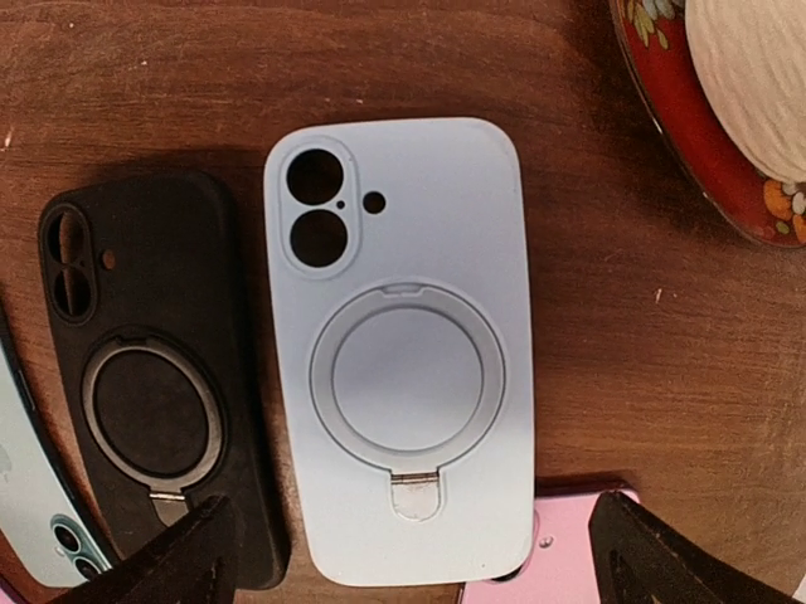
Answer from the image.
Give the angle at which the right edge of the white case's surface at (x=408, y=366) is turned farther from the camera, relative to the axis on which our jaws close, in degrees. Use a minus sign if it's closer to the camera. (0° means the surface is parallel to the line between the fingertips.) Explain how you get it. Normal (right, down, forward): x=0.02, y=0.06, z=-1.00
Line between the fingertips: x=1.00, y=-0.02, z=-0.03
Result: 2
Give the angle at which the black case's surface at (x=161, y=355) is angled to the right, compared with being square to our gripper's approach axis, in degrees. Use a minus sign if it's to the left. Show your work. Normal (right, down, forward): x=0.08, y=0.14, z=-0.99
Fingers: x=0.02, y=-0.41, z=0.91
Result: 6
